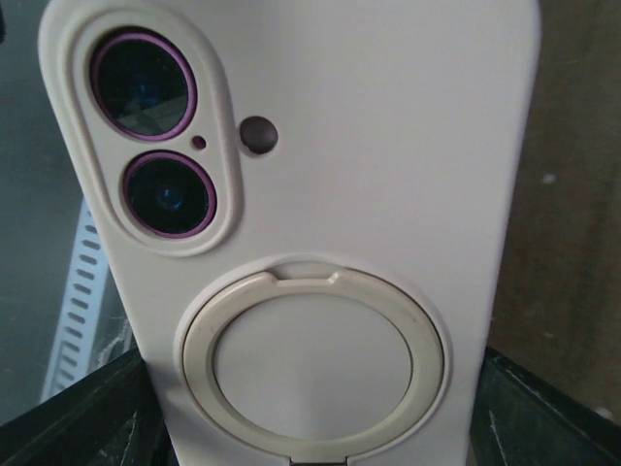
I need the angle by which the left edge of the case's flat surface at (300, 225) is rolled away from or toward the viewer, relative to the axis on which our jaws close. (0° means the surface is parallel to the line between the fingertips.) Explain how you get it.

Normal (right, down, forward): (-0.02, 0.37, -0.93)
Line between the fingertips: (1.00, 0.00, -0.01)
Result: 0°.

